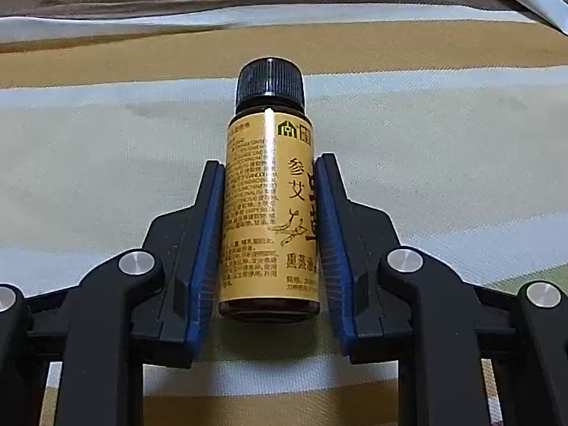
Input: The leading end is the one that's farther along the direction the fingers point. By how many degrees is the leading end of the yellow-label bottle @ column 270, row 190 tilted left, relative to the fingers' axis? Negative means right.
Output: -1
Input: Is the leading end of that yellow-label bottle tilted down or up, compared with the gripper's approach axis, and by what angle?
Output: 35° up.
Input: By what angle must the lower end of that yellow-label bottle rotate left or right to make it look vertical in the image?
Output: Turn it 1° right.
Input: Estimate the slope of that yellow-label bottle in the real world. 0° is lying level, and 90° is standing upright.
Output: 0°.
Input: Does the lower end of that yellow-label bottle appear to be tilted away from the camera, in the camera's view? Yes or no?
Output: No.
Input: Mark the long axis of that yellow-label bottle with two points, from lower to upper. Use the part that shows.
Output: column 268, row 321 and column 271, row 58
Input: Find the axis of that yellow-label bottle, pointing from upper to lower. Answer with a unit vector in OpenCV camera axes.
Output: x=0.00, y=0.94, z=-0.35
